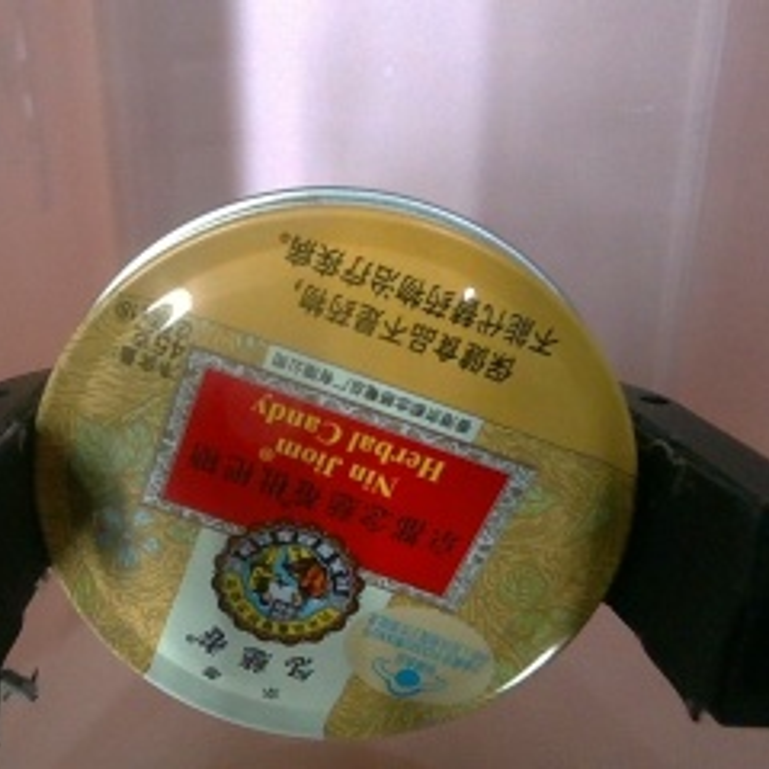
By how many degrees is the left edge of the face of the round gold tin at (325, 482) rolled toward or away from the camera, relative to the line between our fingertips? away from the camera by 7°
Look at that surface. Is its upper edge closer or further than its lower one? closer
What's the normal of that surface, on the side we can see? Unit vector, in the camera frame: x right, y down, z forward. (0.08, 0.29, -0.95)
